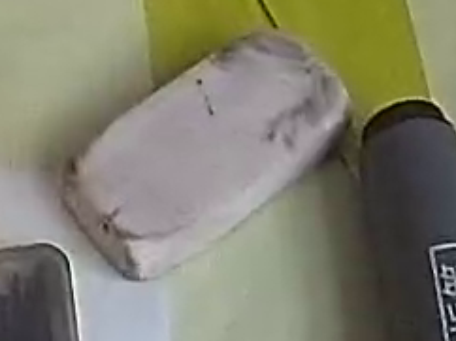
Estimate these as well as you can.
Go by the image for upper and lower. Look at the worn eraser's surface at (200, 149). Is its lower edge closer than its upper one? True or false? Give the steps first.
Normal (right, down, forward): x=0.10, y=-0.54, z=-0.84
Result: true
